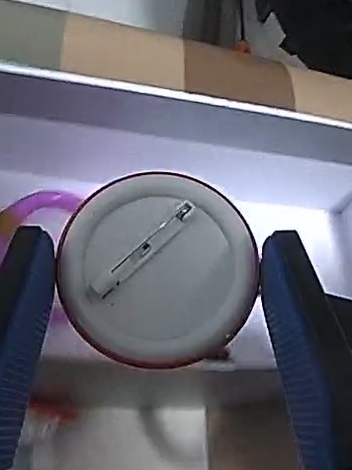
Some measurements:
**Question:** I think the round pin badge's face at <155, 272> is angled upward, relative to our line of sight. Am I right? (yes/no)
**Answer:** Yes.

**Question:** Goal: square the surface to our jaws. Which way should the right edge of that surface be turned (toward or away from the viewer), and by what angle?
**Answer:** Turn it away from the viewer by 1°.

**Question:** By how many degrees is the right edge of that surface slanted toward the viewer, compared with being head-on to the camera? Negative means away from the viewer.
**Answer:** 0

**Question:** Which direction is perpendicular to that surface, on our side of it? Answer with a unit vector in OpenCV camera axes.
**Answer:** [0.03, -0.27, -0.96]

